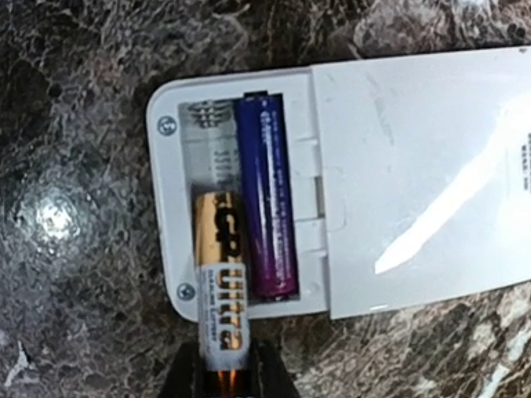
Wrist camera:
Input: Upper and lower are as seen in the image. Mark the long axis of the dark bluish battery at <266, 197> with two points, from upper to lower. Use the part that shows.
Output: <254, 95> and <276, 299>
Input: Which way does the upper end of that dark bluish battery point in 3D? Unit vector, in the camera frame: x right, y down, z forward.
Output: x=-0.11, y=-0.98, z=-0.18
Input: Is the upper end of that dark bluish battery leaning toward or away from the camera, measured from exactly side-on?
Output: Toward the camera.
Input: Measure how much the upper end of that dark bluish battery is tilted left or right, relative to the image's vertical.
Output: Left by 6 degrees.
